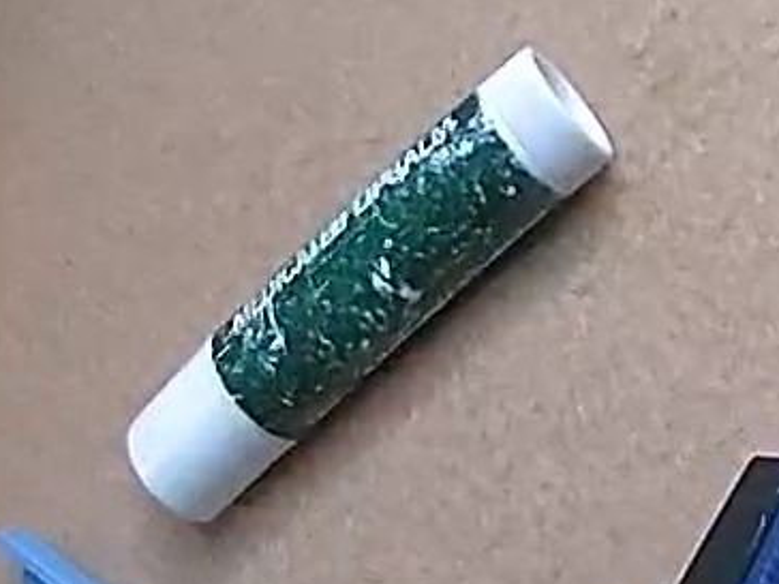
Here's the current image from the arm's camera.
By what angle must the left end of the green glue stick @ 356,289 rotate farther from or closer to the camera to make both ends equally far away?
Turn it 21° closer to the camera
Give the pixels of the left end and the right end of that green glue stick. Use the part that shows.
151,499 and 576,88
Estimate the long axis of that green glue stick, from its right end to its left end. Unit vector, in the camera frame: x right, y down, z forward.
(-0.70, 0.63, 0.33)
